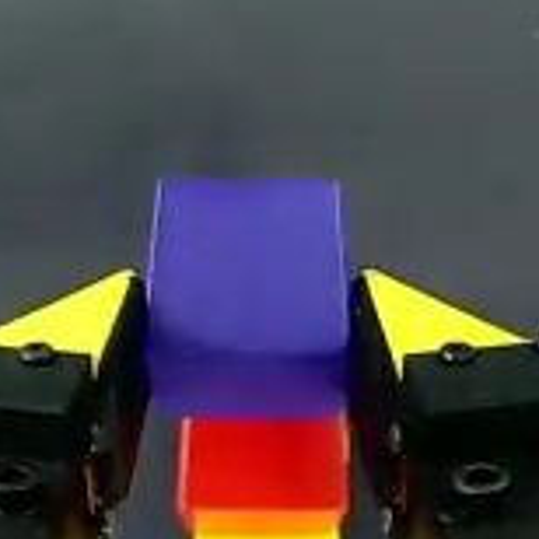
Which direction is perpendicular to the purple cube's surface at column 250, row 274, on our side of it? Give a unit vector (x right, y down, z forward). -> x=0.00, y=-0.44, z=-0.90
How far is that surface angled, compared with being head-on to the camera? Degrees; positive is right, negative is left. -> -1
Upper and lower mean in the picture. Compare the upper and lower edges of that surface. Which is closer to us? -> the lower edge
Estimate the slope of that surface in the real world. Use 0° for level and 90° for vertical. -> 4 degrees
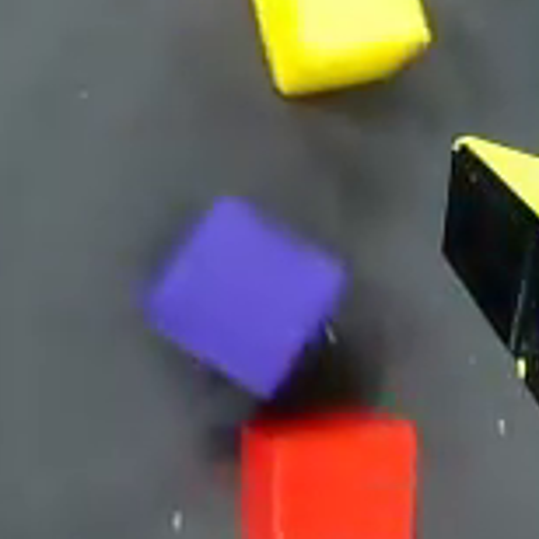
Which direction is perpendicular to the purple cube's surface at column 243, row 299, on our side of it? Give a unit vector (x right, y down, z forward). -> x=0.23, y=-0.03, z=-0.97
